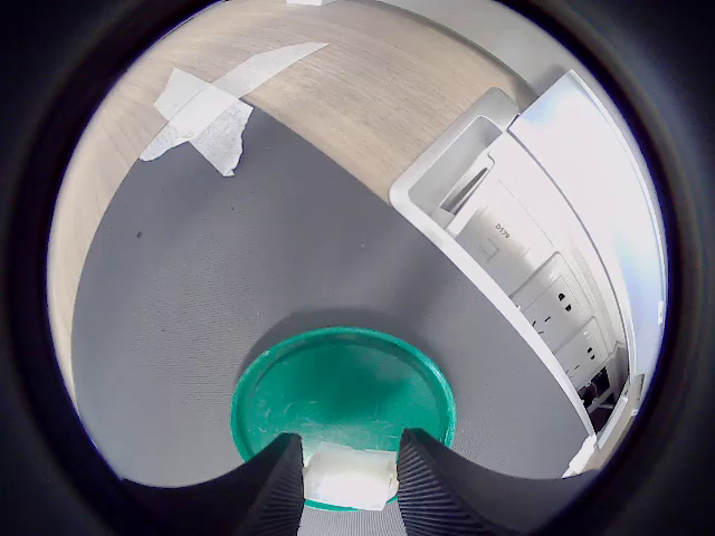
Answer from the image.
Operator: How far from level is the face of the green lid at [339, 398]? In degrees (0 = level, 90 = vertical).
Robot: 1°
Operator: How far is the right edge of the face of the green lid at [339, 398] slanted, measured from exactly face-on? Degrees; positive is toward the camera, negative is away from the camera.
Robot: -3
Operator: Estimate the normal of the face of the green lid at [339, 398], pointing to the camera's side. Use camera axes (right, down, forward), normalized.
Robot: (0.11, -0.09, -0.99)
